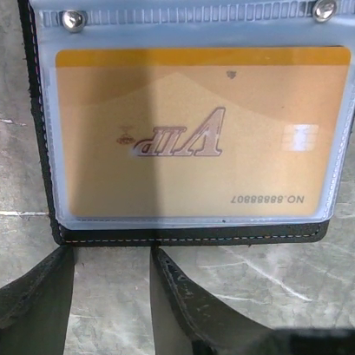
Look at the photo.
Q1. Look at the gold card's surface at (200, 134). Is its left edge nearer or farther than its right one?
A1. nearer

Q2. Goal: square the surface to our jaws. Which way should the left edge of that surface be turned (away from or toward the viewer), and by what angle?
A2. turn it toward the viewer by 1 degree

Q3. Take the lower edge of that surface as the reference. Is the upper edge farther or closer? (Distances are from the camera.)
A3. closer

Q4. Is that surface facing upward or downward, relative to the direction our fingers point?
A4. up

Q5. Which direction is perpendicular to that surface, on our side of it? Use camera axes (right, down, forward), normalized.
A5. x=0.09, y=0.37, z=-0.92

